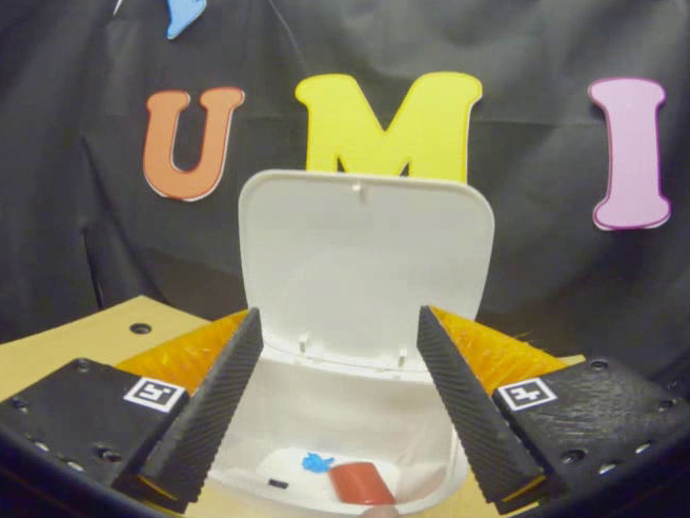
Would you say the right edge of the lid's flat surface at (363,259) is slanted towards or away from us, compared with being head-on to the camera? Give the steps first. Normal (right, down, forward): [-0.24, 0.39, -0.89]
Result: towards
